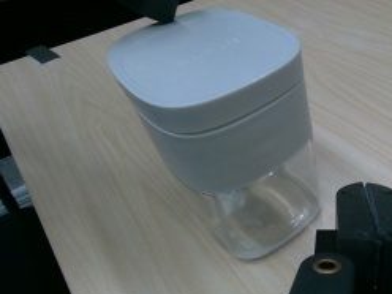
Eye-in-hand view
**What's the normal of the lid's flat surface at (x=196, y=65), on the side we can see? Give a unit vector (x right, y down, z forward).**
[-0.32, -0.72, -0.62]

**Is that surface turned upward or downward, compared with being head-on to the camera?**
Up.

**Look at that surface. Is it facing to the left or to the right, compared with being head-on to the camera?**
Left.

